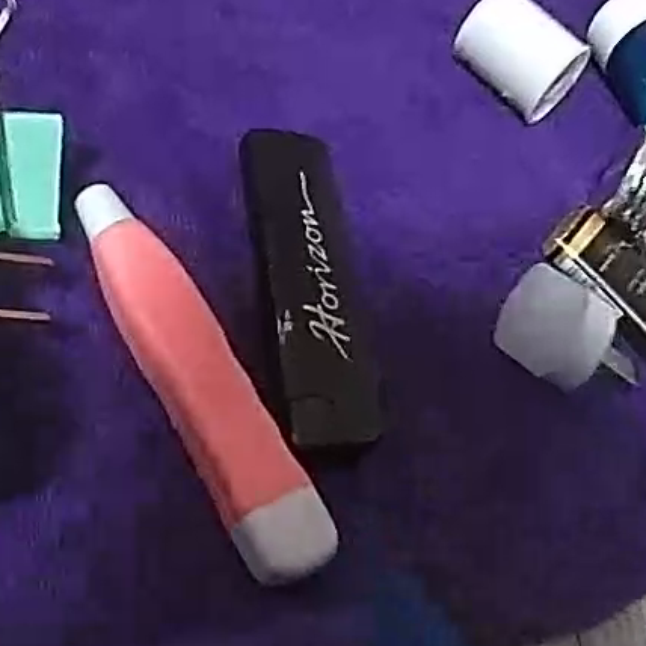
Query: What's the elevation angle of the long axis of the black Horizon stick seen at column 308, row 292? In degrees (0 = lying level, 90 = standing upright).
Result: 1 degree
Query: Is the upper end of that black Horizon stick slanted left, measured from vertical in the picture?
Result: yes
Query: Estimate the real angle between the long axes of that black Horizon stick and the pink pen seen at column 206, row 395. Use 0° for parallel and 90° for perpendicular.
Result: 24 degrees
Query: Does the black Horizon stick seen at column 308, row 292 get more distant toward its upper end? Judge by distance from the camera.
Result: yes
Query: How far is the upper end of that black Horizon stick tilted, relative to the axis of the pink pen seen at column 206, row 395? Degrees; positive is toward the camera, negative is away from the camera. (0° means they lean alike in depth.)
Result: -12
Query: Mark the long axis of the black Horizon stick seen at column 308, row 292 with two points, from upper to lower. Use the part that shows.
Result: column 276, row 126 and column 335, row 458
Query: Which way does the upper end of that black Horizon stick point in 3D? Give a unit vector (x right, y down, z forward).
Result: (-0.15, -0.86, 0.49)
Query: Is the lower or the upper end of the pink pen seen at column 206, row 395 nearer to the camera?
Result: the lower end
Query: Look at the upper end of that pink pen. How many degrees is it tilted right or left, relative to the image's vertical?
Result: left by 29 degrees
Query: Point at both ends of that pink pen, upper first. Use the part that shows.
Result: column 105, row 215 and column 304, row 576
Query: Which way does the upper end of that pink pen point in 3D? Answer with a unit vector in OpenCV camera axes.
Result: (-0.51, -0.81, 0.29)
